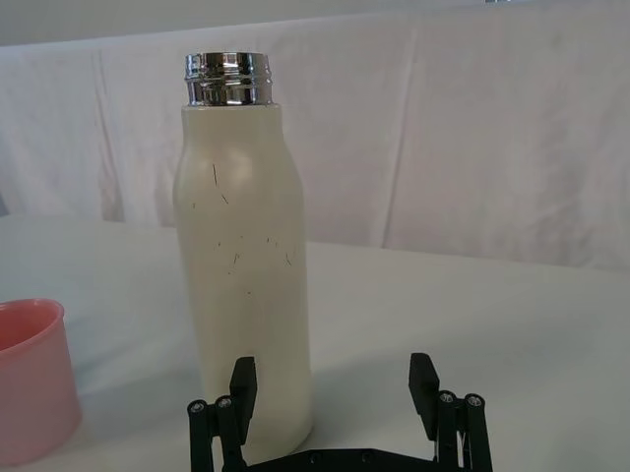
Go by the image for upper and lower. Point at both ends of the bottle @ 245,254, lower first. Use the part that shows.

282,456 and 210,53

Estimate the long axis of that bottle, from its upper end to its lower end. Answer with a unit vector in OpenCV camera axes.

x=0.12, y=0.96, z=0.27

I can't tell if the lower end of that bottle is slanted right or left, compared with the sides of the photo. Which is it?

right

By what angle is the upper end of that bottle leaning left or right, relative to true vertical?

left by 4 deg

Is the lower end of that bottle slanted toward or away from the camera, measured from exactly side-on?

away from the camera

